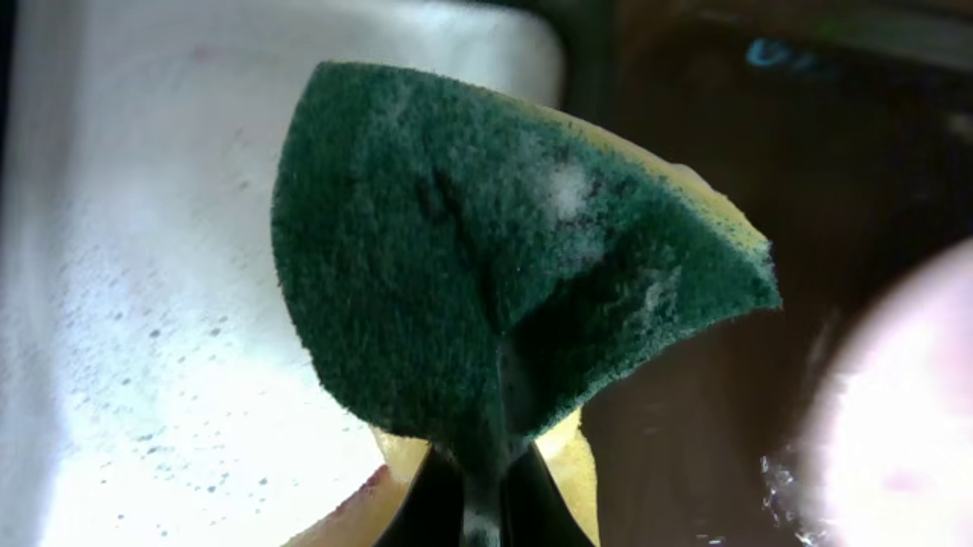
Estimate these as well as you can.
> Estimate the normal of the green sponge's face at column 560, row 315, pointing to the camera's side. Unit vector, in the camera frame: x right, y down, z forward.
[-0.04, -0.03, -1.00]
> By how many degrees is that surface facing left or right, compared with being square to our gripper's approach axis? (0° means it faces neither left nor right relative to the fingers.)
3° left
